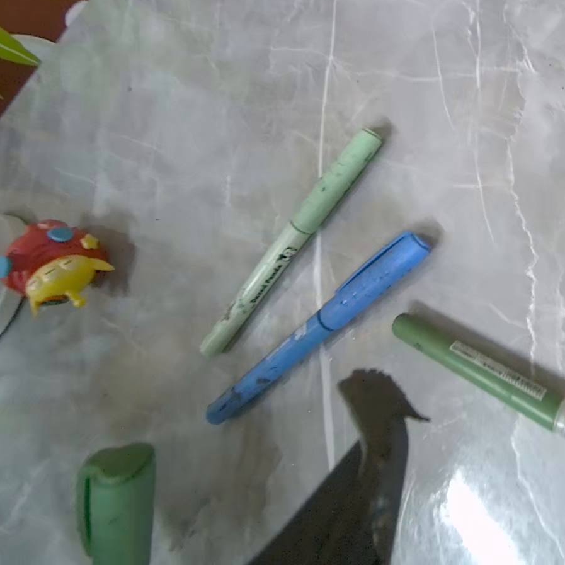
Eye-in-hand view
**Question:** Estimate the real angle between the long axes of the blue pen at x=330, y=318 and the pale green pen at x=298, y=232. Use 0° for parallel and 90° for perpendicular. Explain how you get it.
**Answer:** Ends: left x=210, y=424; right x=422, y=236
Axis, right to left (right, down, forward): x=-0.58, y=0.56, z=0.60
Other ends: upper x=375, y=132; lower x=204, y=355
Other axis, lower to upper: x=0.50, y=-0.71, z=-0.50
Result: 11°

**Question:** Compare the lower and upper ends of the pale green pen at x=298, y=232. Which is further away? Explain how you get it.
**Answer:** Ends: upper x=375, y=132; lower x=204, y=355
Axis, lower to upper (right, down, forward): x=0.50, y=-0.71, z=-0.50
Result: lower

